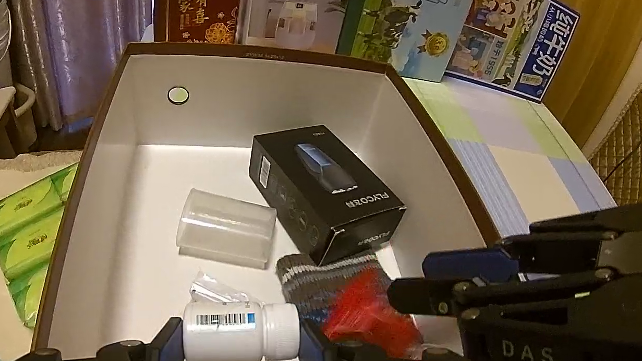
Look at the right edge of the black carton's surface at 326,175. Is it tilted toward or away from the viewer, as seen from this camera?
Away.

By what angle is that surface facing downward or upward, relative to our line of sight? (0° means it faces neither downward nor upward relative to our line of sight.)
53° up.

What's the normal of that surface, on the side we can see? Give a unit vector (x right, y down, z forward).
(0.20, -0.77, -0.61)

